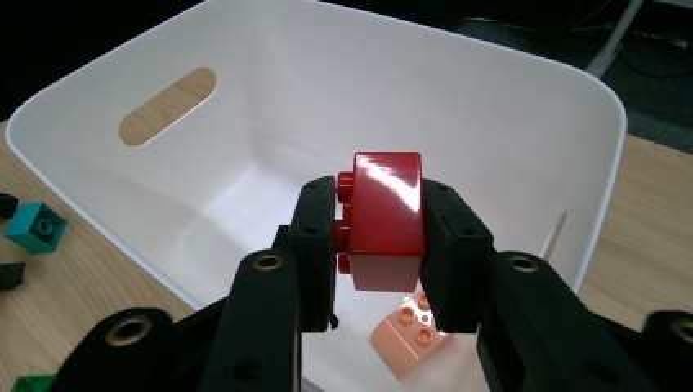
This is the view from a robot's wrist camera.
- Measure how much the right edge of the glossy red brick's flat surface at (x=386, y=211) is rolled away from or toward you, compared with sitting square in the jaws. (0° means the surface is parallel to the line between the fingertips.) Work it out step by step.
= Normal (right, down, forward): (-0.06, -0.48, -0.87)
Line between the fingertips: (1.00, 0.01, 0.01)
Result: 4 degrees toward me
